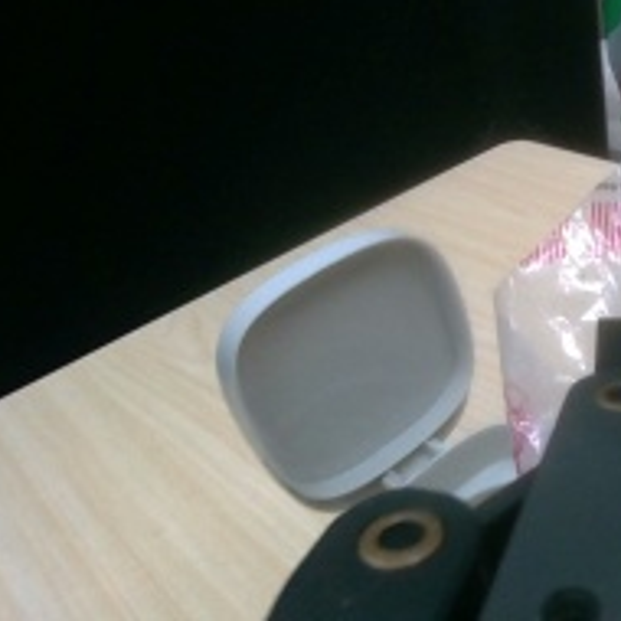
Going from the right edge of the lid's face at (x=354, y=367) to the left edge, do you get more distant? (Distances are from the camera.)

No.

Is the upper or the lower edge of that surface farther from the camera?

Lower.

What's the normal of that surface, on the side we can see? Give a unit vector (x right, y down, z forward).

x=0.53, y=0.28, z=-0.80

